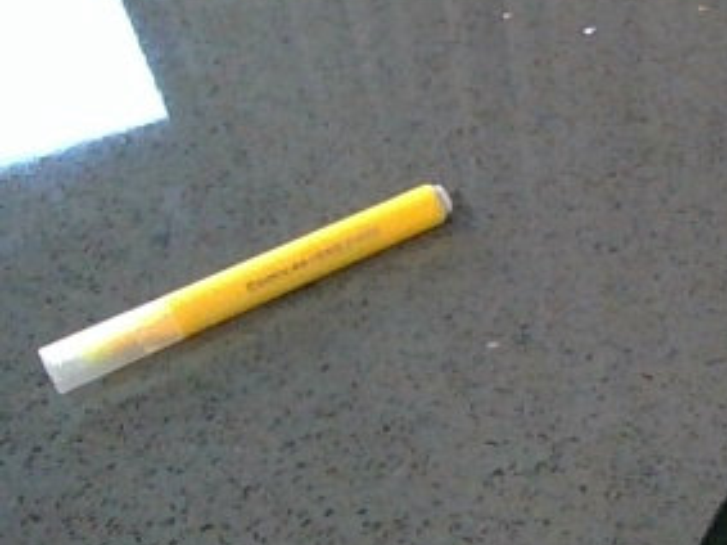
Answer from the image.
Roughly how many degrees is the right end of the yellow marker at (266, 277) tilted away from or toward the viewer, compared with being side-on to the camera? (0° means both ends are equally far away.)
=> Away from the viewer by 5°.
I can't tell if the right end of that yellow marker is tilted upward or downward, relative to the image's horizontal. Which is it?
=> Upward.
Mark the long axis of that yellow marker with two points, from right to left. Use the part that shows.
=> (448, 197) and (48, 373)
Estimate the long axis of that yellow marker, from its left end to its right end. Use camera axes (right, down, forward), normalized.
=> (0.89, -0.42, 0.15)
